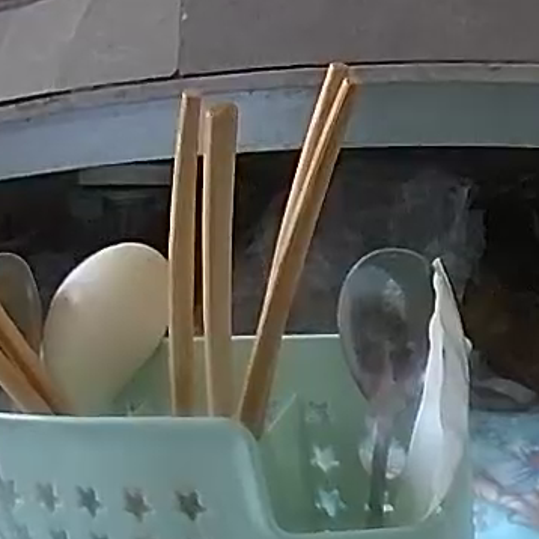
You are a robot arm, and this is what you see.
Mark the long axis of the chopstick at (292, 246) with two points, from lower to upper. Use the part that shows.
(247, 431) and (349, 65)
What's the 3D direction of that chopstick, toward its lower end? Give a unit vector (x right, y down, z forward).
[-0.20, 0.86, 0.47]
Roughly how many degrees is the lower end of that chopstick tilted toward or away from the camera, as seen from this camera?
28 deg away
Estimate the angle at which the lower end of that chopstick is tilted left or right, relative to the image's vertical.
16 deg left
